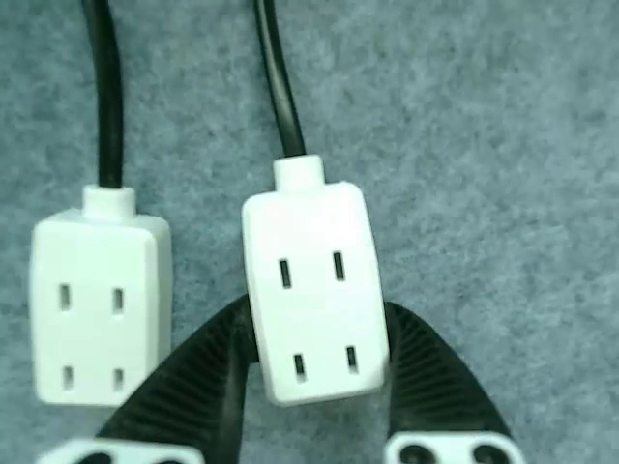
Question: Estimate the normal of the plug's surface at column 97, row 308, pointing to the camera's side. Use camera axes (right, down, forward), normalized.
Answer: [0.04, 0.12, -0.99]

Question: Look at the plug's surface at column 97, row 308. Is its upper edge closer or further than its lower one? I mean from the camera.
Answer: closer

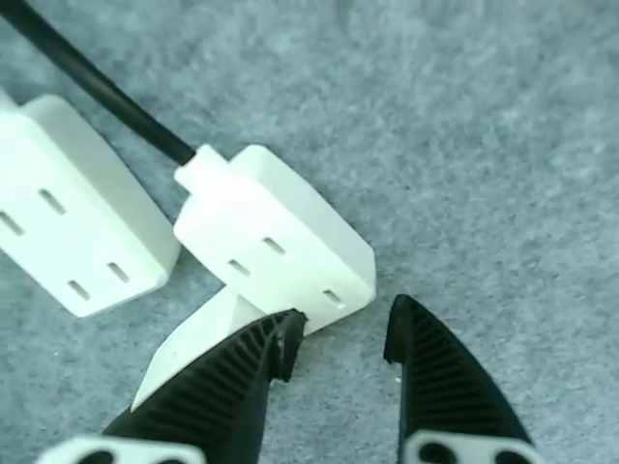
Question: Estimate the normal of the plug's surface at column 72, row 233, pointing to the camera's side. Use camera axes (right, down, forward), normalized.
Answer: [0.08, 0.56, -0.82]

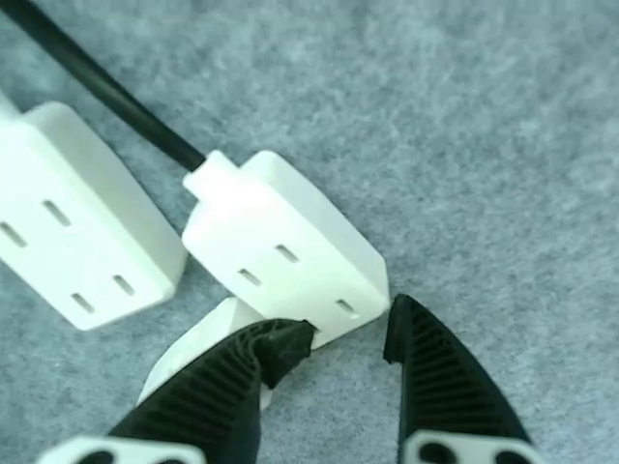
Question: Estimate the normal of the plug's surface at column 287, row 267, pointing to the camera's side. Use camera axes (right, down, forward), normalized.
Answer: [-0.04, 0.53, -0.84]

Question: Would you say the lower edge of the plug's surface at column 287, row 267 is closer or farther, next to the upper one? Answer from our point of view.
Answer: farther

